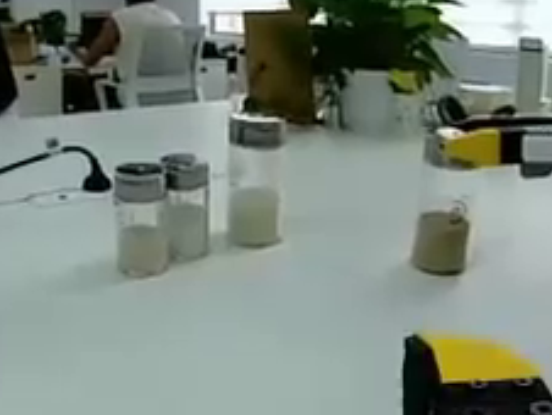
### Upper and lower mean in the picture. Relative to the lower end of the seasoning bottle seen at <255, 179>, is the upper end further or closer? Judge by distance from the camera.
closer

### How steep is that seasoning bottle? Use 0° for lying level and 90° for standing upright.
90 degrees

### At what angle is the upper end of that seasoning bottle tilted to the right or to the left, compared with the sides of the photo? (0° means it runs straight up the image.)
to the right by 2 degrees

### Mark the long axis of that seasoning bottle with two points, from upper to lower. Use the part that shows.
<257, 113> and <252, 245>

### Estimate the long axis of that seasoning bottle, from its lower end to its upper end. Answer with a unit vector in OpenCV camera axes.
[0.05, -0.94, -0.33]

